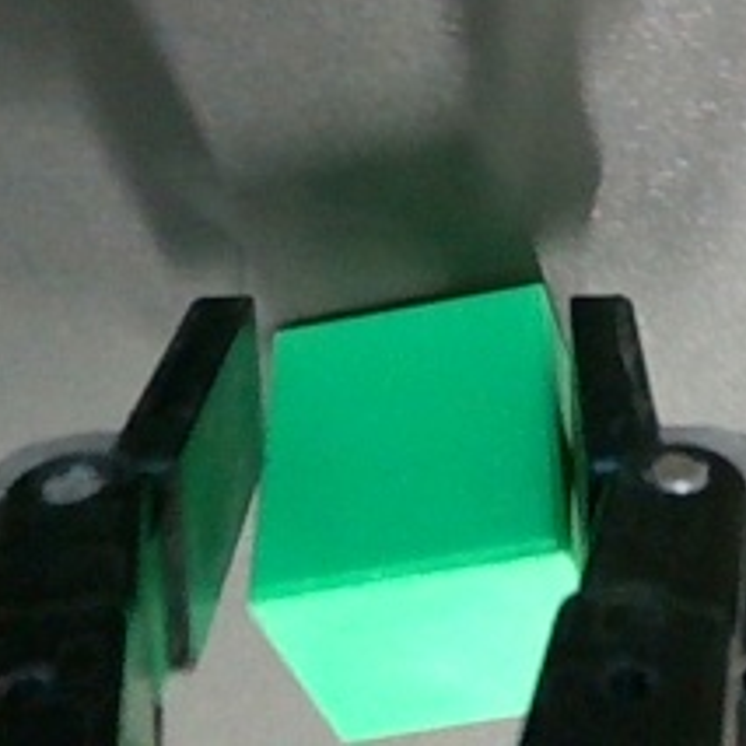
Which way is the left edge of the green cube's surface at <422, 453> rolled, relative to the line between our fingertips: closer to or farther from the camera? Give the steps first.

Normal (right, down, forward): x=-0.26, y=-0.58, z=-0.77
Line between the fingertips: x=1.00, y=0.00, z=-0.10
Result: Farther from the camera.

